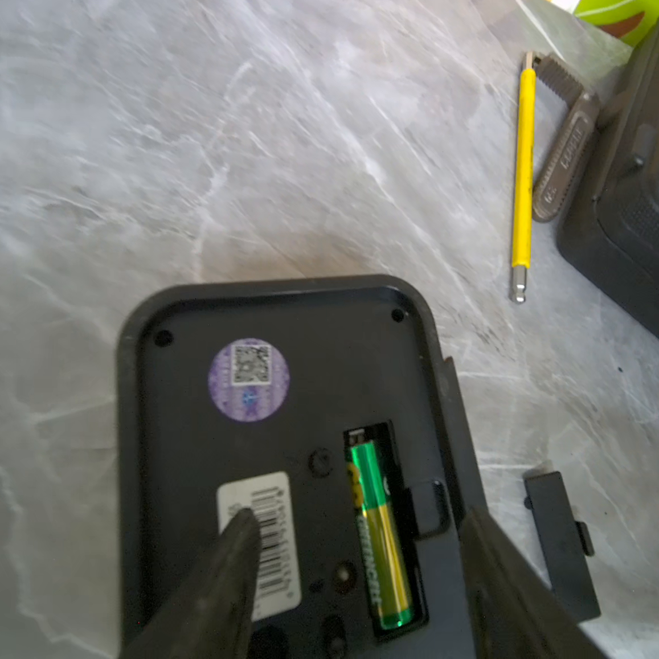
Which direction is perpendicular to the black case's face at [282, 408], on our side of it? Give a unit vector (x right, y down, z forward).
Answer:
(0.25, -0.27, -0.93)
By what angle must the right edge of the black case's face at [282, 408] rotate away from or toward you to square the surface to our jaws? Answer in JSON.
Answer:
{"turn": "toward", "degrees": 19}
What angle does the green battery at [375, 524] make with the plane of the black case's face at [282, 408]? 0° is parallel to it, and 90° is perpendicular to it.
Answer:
1°
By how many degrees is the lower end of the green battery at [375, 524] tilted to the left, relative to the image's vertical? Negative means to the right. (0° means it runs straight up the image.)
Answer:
-11
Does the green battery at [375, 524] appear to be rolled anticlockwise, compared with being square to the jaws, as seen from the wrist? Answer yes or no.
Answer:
yes
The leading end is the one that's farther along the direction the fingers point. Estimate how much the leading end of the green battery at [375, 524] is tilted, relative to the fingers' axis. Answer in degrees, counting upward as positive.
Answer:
47
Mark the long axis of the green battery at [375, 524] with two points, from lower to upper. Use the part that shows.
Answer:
[395, 628] and [359, 437]
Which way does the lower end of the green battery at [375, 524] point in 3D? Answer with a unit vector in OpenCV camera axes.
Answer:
(0.18, 0.95, -0.25)
